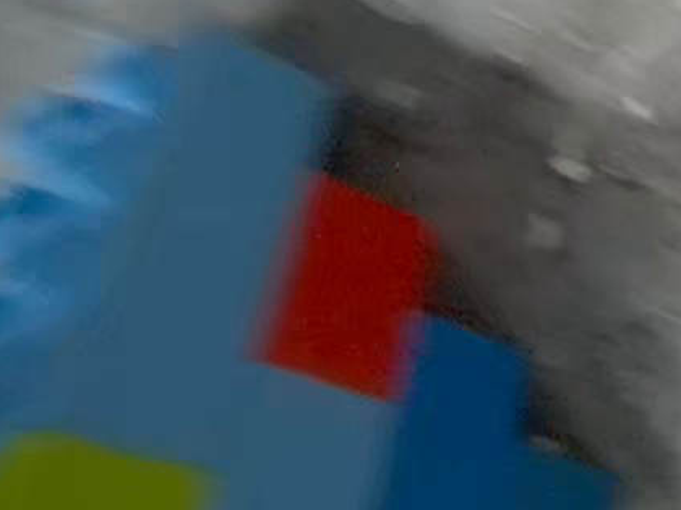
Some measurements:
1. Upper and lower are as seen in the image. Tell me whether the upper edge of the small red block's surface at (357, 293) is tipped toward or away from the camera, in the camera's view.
Away.
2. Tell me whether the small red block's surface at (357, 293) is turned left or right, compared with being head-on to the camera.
Right.
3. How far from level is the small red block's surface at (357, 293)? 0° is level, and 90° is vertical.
90°.
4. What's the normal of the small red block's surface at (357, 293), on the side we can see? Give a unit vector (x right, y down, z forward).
[0.56, -0.45, -0.70]
